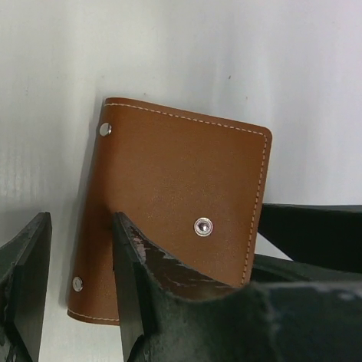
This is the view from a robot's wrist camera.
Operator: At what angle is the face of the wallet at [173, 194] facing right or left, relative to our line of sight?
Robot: right by 20 degrees
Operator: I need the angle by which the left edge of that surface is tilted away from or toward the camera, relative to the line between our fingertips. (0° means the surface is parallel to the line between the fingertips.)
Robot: toward by 5 degrees
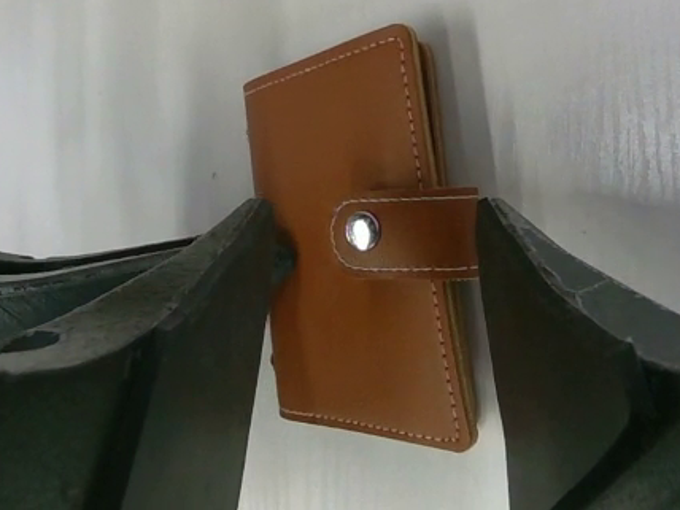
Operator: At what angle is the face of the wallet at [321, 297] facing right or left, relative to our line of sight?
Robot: left by 48 degrees
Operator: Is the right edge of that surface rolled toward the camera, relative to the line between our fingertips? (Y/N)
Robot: Y
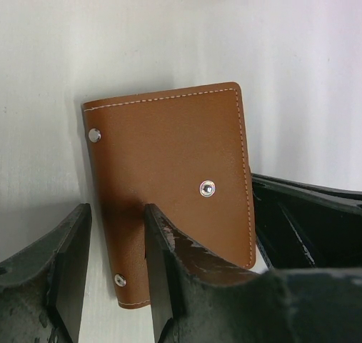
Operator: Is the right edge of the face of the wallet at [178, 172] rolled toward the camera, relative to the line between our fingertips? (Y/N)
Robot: N
